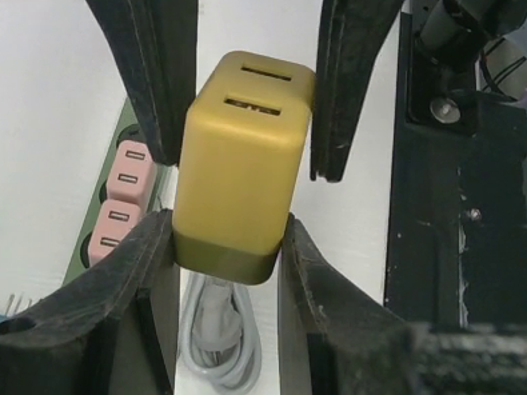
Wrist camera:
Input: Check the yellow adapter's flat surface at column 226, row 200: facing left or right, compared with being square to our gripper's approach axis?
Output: left
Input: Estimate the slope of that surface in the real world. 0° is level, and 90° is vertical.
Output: 62°
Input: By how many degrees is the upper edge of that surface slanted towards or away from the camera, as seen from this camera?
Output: towards by 35°
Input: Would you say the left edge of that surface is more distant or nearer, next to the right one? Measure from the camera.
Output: more distant
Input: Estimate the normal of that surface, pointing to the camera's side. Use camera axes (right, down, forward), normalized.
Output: x=-0.17, y=0.56, z=-0.81
